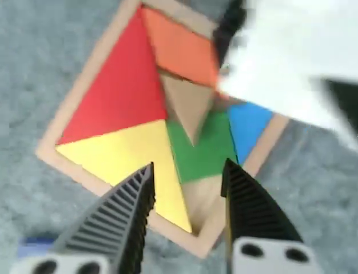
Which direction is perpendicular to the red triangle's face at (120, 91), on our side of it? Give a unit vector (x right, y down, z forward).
[-0.13, 0.00, -0.99]
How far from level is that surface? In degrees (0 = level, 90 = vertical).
2 degrees
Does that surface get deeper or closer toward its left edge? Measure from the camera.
deeper
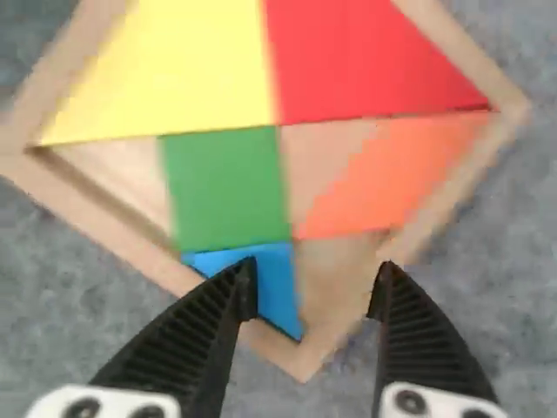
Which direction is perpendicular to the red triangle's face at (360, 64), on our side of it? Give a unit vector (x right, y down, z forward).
[0.11, 0.16, -0.98]
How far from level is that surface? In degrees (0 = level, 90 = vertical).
0 degrees
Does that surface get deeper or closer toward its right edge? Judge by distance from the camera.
deeper
